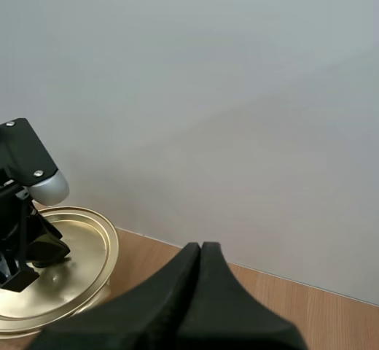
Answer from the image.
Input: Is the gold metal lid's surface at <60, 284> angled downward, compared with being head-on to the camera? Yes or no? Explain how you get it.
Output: Normal (right, down, forward): [0.01, -0.76, -0.65]
Result: No.
